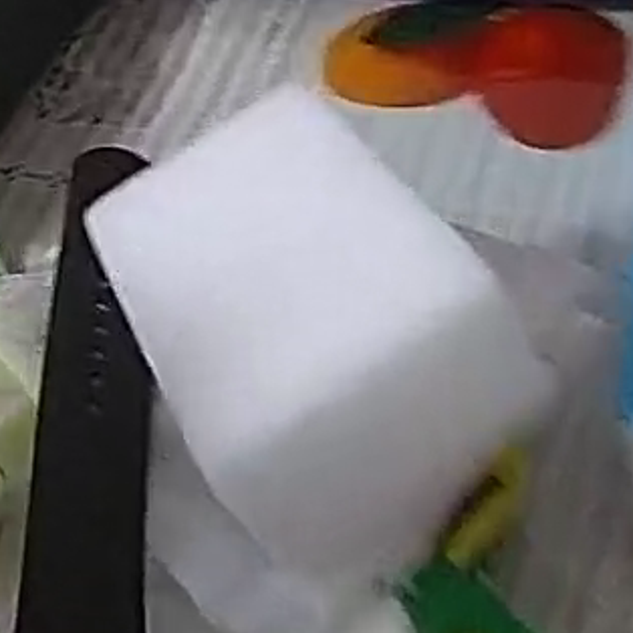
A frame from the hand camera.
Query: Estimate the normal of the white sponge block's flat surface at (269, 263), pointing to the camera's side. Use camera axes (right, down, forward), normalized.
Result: [-0.45, -0.61, -0.66]
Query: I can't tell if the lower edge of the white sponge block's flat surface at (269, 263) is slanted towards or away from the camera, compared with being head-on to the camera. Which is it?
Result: towards the camera
